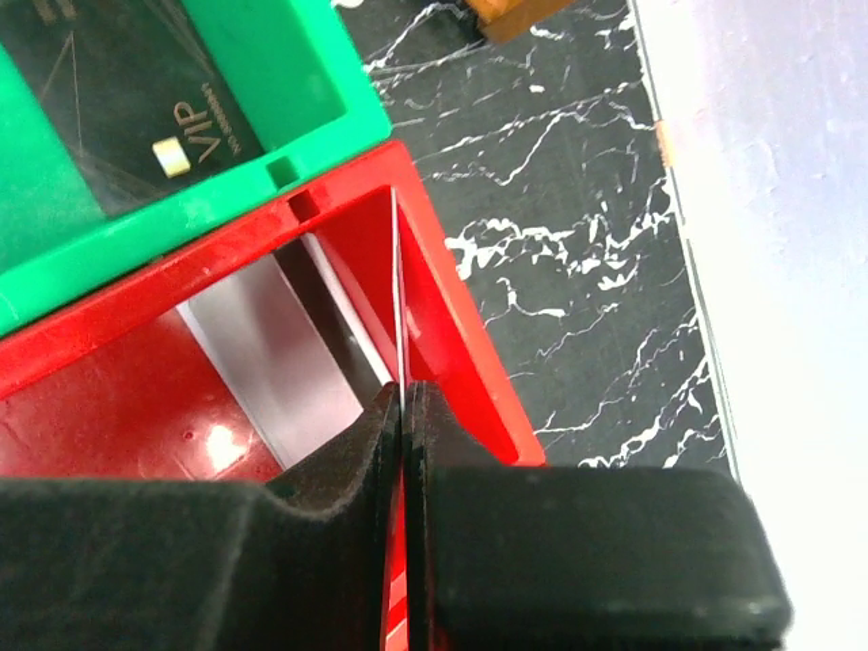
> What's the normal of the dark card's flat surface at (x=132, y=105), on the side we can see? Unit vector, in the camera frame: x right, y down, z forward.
[0.49, 0.06, -0.87]
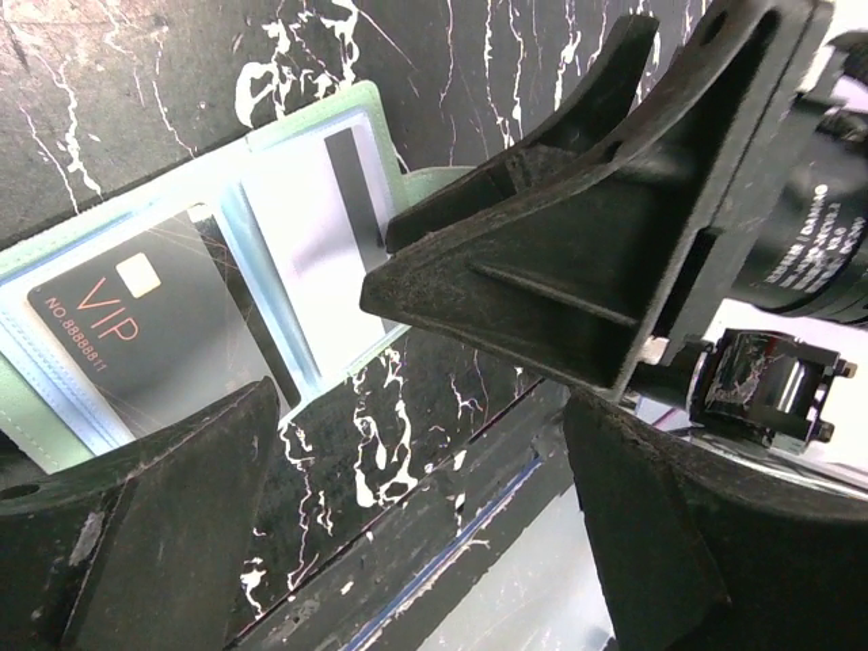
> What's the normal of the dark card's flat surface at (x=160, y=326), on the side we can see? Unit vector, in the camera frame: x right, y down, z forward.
[0.73, 0.26, -0.63]
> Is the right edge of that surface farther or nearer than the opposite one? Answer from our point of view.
farther
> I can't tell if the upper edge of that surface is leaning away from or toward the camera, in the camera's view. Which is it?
toward the camera
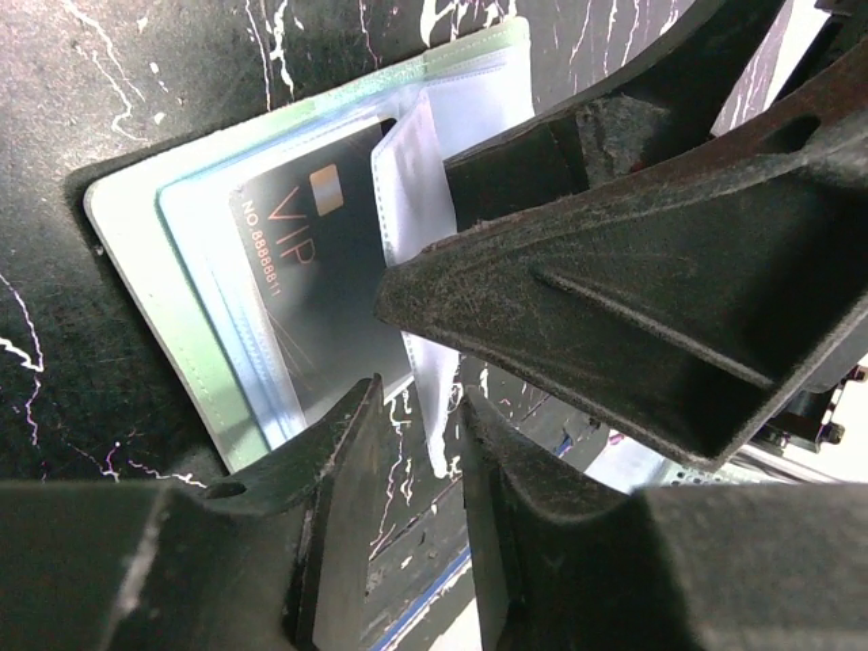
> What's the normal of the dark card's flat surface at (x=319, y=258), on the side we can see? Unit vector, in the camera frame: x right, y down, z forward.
[0.76, 0.35, -0.55]
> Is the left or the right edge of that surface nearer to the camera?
the left edge
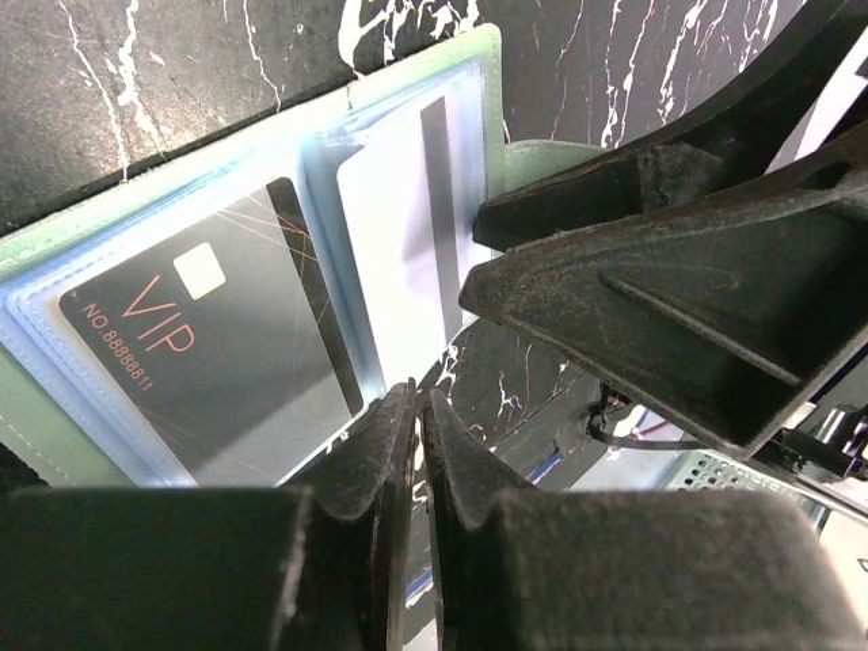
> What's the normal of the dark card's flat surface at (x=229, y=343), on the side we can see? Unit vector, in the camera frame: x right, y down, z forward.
[0.70, 0.44, -0.56]
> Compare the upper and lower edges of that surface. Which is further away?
the lower edge
